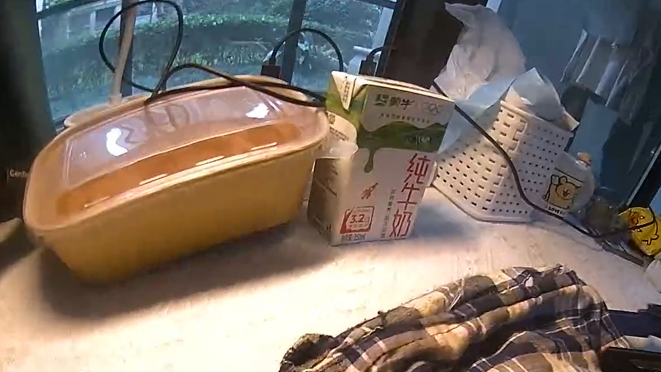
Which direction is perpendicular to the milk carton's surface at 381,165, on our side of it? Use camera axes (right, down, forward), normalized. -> x=0.44, y=0.40, z=-0.80
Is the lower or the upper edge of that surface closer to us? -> Upper.
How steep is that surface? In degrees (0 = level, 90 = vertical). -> 87 degrees.
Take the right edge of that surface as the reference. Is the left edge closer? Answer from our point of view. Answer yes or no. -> Yes.
